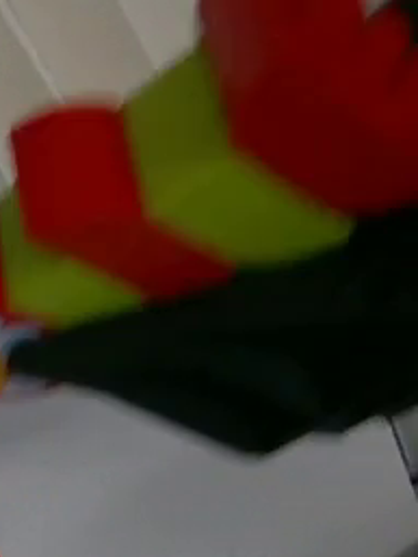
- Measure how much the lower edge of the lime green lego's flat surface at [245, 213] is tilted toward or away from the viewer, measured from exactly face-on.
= Away by 53°.
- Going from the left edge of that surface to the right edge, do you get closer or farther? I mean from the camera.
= Farther.
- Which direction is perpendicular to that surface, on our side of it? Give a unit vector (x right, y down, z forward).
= x=0.22, y=0.81, z=-0.54
